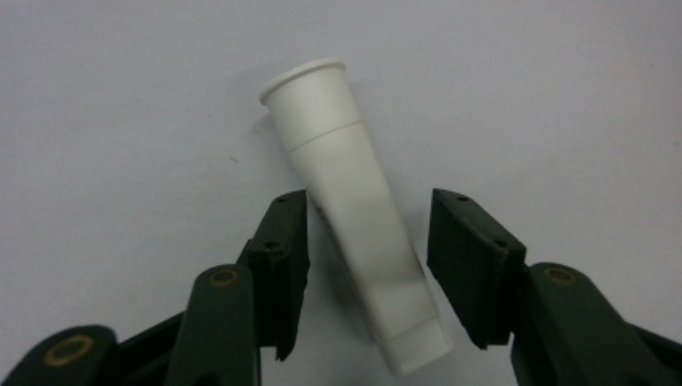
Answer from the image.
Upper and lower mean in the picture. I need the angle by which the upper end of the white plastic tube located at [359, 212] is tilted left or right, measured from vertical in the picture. left by 23°
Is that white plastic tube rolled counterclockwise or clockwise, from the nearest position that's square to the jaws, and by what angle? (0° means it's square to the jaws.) counterclockwise by 23°
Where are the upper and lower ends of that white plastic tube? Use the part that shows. [298, 67] and [423, 366]
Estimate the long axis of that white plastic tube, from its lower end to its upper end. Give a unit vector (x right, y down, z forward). (-0.39, -0.92, -0.04)
